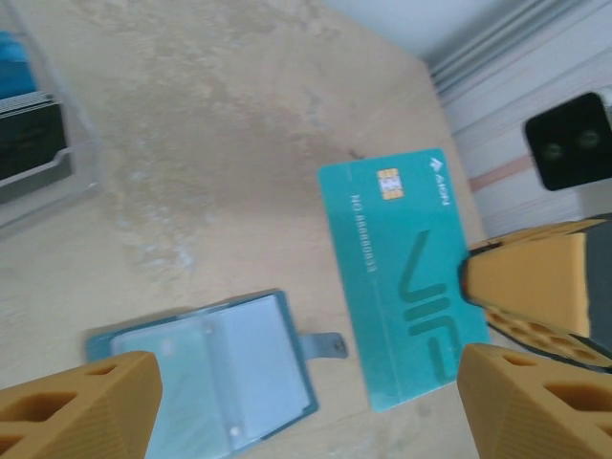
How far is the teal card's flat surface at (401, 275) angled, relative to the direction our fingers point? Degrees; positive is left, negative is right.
-17

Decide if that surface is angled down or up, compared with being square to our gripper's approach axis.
Up.

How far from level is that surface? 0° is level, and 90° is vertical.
30°.

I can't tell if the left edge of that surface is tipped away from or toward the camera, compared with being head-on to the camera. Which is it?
Toward.

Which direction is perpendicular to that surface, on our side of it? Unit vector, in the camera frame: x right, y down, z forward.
x=0.25, y=-0.10, z=-0.96

